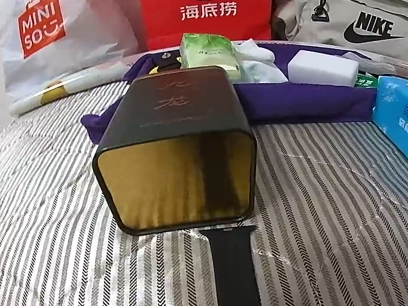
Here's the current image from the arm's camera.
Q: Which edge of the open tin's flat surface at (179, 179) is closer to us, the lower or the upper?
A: Upper
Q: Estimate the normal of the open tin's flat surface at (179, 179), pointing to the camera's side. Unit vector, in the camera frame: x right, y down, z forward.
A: (0.06, 0.54, -0.84)
